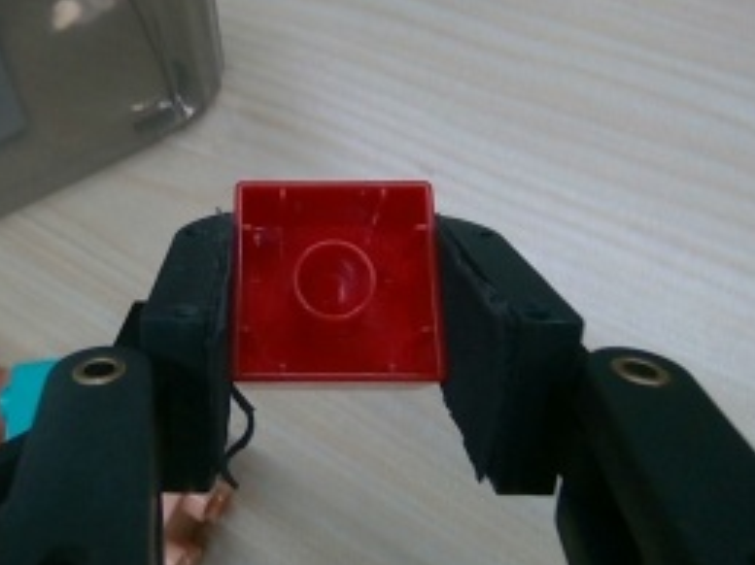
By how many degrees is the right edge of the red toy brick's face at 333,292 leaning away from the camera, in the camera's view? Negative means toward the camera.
2
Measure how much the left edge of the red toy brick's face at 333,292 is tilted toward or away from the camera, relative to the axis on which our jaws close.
Away by 3°
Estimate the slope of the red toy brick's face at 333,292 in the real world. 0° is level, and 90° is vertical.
5°
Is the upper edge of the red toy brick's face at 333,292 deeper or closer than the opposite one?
Deeper
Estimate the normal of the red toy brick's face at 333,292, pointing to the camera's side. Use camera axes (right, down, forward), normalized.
x=0.09, y=-0.29, z=-0.95
